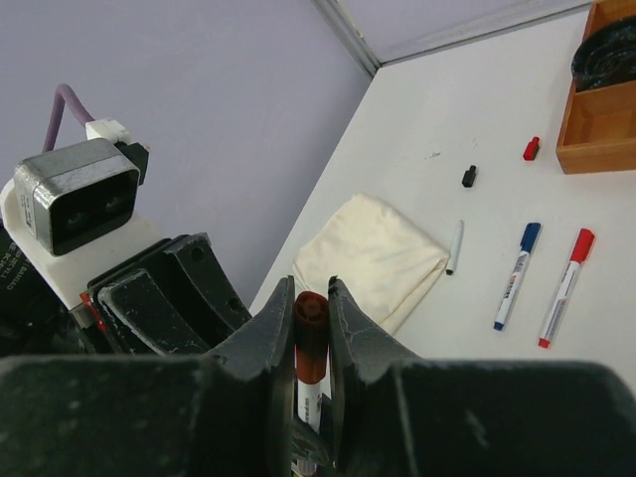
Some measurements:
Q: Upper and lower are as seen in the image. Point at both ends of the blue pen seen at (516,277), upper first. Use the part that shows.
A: (535,222) and (498,330)
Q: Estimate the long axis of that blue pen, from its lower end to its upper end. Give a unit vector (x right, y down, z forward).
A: x=0.44, y=-0.86, z=0.25
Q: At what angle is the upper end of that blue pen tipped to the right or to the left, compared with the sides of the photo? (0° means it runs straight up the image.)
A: to the right by 19°
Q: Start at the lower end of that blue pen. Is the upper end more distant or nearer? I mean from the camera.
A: more distant
